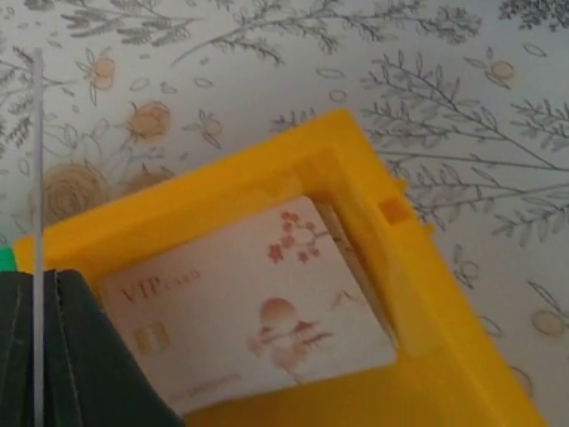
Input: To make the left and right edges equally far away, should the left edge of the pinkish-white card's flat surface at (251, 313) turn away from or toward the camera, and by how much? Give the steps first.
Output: Normal (right, down, forward): [-0.02, -0.19, -0.98]
Result: Turn it 4° toward the camera
